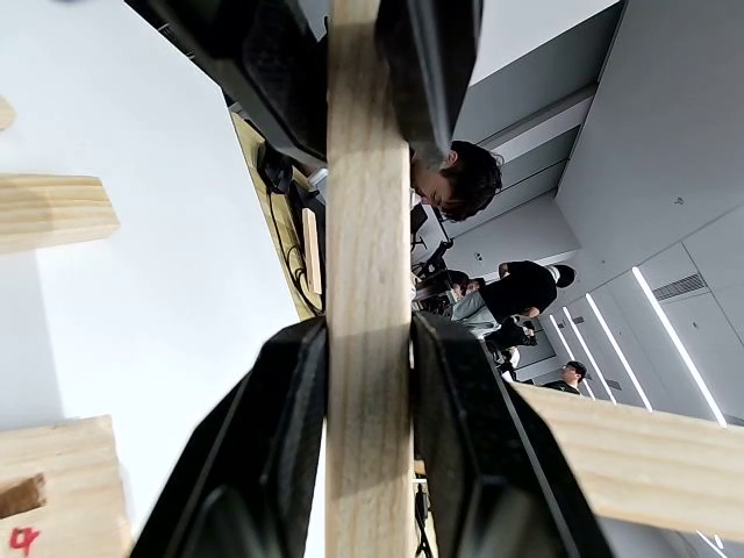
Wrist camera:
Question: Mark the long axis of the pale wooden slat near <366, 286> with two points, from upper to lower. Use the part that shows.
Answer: <358, 0> and <373, 557>

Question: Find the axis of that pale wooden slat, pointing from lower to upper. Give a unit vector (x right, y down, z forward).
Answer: [-0.03, -0.98, 0.18]

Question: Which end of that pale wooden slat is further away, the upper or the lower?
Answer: The upper end.

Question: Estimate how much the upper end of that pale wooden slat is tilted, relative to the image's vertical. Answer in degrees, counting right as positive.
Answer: -2

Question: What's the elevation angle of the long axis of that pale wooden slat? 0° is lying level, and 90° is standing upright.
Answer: 21°.

